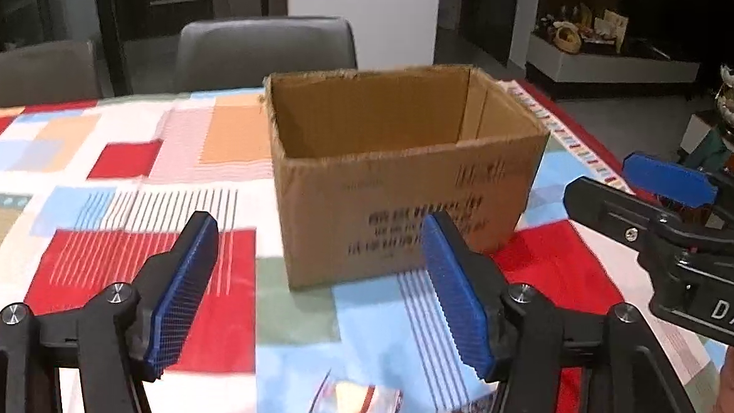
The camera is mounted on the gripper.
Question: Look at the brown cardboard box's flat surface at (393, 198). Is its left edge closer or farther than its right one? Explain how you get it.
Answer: Normal (right, down, forward): [0.25, 0.68, -0.69]
Result: Closer.

